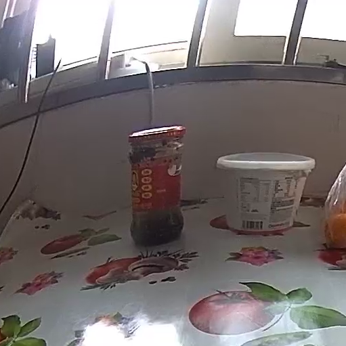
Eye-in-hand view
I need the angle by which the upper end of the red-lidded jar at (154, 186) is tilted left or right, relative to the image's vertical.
0 deg.
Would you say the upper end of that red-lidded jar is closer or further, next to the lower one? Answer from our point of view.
Closer.
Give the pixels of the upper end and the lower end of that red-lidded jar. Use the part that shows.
(156, 127) and (156, 245)
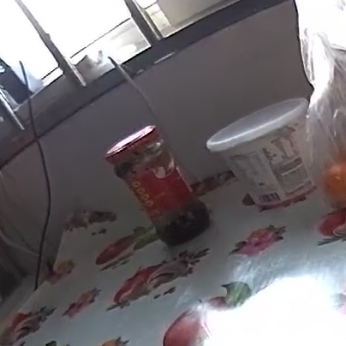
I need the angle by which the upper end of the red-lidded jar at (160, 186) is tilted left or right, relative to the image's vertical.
Left by 30 deg.
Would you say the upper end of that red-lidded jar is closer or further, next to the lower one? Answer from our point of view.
Closer.
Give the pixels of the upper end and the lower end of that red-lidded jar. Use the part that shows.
(130, 135) and (190, 239)
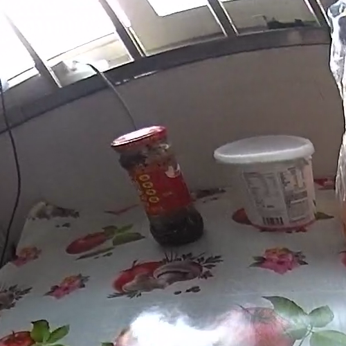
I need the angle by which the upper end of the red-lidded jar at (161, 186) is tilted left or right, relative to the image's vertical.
Left by 24 deg.
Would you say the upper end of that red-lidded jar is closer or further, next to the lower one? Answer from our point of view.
Closer.
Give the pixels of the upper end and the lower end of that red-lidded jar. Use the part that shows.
(135, 130) and (184, 244)
